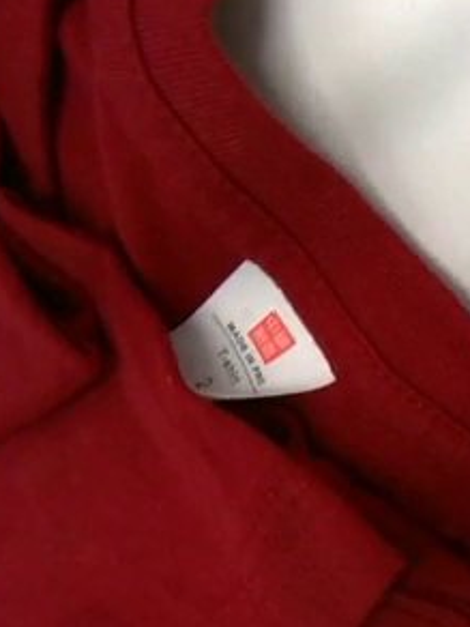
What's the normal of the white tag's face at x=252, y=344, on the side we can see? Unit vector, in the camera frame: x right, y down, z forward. [-0.53, 0.22, -0.82]
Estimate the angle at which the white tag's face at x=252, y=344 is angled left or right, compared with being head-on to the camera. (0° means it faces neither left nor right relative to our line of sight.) Left by 32°.
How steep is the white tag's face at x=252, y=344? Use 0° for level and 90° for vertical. 4°.
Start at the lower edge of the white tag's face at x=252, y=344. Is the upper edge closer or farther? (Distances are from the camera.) Closer.
